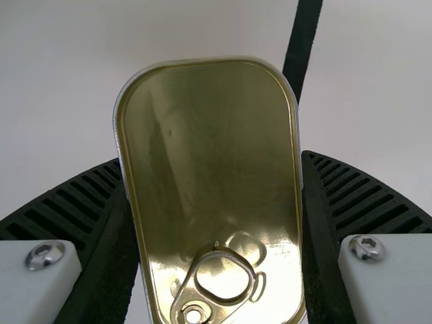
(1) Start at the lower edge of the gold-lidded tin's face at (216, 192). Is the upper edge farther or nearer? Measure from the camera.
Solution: nearer
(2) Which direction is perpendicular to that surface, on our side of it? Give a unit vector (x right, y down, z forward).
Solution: (0.01, 0.14, -0.99)
